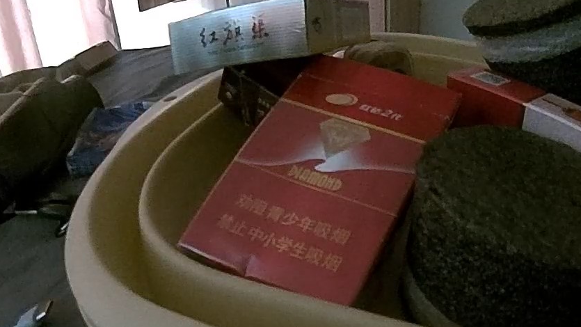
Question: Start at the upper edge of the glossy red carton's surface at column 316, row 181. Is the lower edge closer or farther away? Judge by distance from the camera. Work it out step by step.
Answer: Normal (right, down, forward): x=-0.14, y=-0.61, z=-0.78
Result: closer

